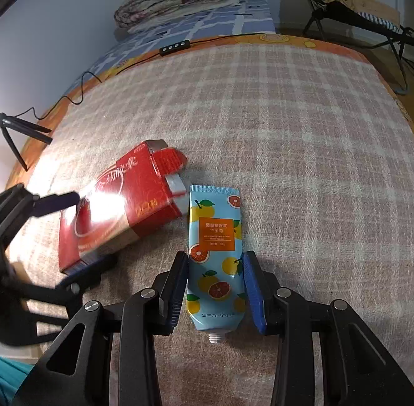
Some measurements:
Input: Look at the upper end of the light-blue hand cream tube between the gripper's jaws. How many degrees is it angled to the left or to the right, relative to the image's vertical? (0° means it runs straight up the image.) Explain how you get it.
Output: Ends: upper column 217, row 184; lower column 215, row 343
Result: right by 1°
